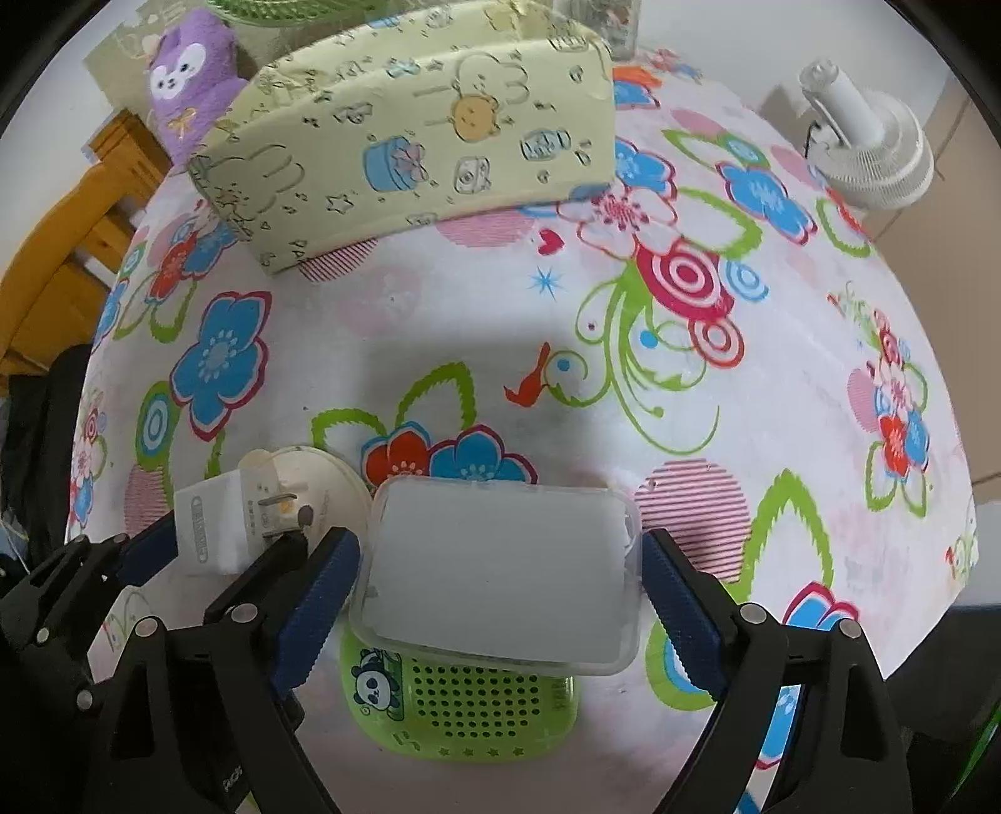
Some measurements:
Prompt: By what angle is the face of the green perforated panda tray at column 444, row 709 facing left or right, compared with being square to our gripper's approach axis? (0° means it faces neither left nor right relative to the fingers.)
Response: Left by 6 deg.

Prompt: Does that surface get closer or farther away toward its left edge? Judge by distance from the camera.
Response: Farther away.

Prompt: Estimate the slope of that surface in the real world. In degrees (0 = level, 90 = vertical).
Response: 1 deg.

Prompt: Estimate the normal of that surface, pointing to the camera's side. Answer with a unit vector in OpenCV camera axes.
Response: x=-0.07, y=-0.36, z=-0.93

